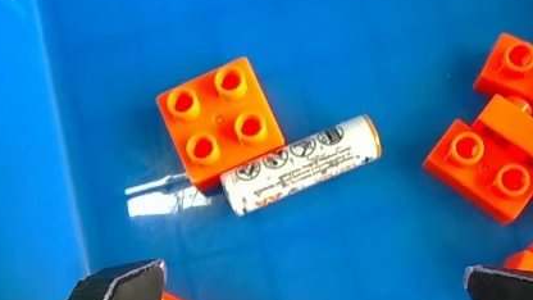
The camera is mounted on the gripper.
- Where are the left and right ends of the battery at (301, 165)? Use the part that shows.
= (226, 197) and (377, 133)
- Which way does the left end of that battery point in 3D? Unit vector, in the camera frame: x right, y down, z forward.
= (-0.92, 0.38, -0.10)
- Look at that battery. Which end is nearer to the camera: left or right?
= Left.
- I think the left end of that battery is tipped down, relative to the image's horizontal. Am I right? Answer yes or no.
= Yes.
